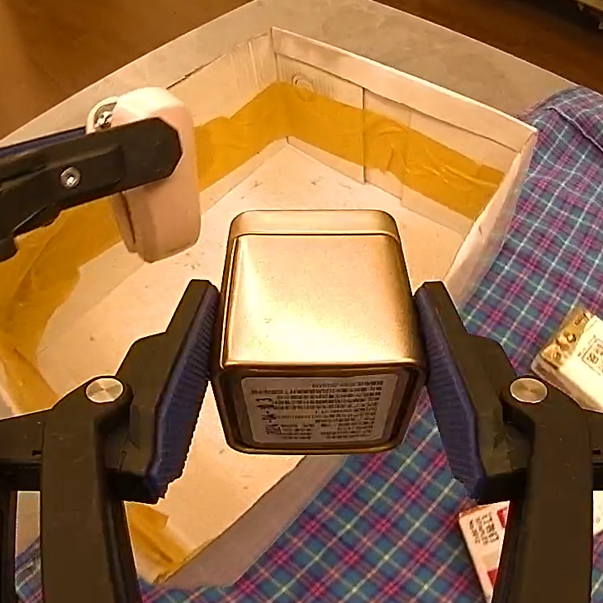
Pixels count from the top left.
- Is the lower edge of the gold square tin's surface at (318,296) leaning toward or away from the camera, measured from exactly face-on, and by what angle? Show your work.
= Normal (right, down, forward): x=-0.02, y=-0.62, z=-0.78
Result: Toward by 39 degrees
